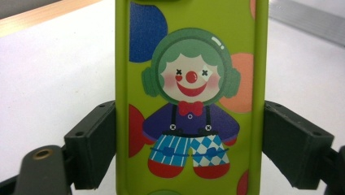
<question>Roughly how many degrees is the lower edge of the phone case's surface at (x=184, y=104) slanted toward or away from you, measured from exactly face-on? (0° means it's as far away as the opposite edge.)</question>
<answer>7° away</answer>
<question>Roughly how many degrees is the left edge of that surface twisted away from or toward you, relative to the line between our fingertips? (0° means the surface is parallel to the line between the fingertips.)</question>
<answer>0°</answer>
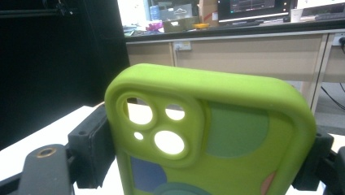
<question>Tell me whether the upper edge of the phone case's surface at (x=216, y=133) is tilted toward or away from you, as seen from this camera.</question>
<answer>Toward</answer>
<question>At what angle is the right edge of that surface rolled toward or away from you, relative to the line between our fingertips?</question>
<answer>14° toward</answer>
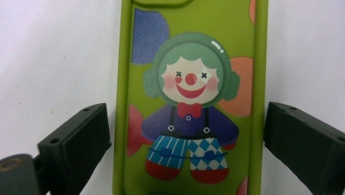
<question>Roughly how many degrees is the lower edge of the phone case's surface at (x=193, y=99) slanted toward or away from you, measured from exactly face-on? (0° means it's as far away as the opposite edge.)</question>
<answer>0°</answer>
